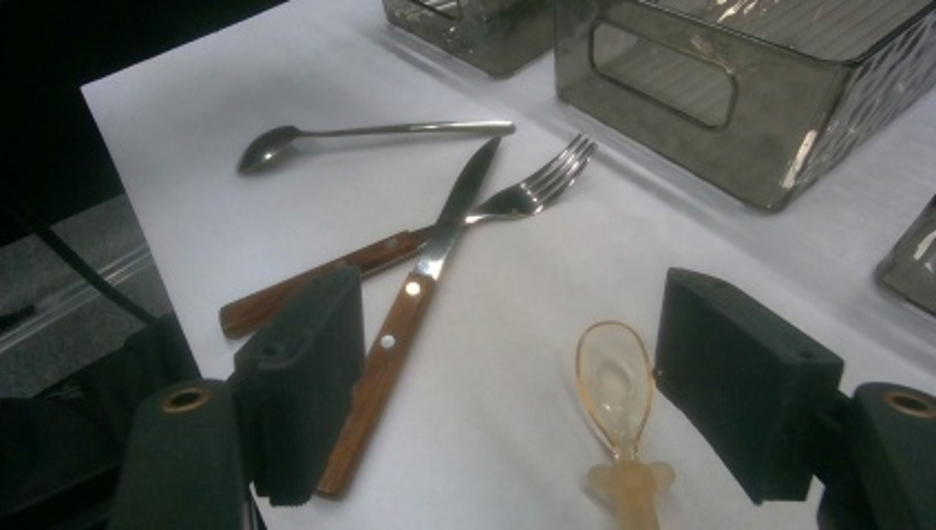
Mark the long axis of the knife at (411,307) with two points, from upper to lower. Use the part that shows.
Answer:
(490,134) and (325,496)
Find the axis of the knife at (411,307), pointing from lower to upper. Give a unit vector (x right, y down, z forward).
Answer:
(0.30, -0.76, 0.58)
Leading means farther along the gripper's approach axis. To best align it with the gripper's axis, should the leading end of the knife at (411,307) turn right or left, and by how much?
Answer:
Turn it 21° left.
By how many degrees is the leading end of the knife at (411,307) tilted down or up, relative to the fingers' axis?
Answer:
35° up.
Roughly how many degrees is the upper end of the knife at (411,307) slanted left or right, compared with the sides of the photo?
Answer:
25° right.
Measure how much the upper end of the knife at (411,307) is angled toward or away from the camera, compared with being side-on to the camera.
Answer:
33° away from the camera.
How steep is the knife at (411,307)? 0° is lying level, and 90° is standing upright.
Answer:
2°.
